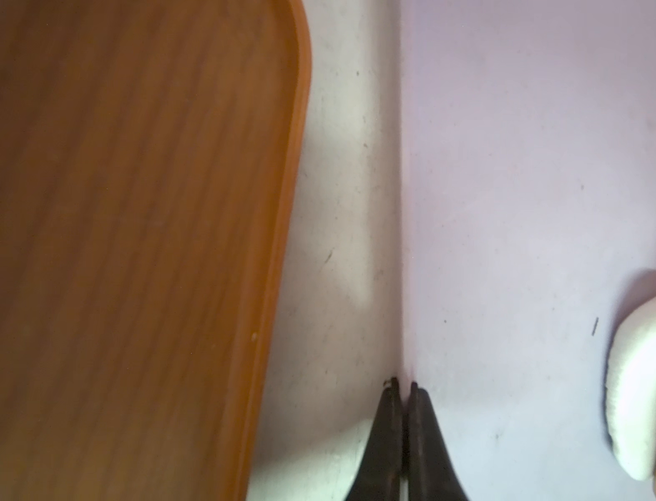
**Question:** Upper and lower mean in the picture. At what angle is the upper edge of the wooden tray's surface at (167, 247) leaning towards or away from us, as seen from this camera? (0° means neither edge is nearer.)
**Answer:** Towards by 7 degrees

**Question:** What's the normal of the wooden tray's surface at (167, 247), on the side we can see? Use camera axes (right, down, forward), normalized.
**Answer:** [0.07, 0.13, -0.99]

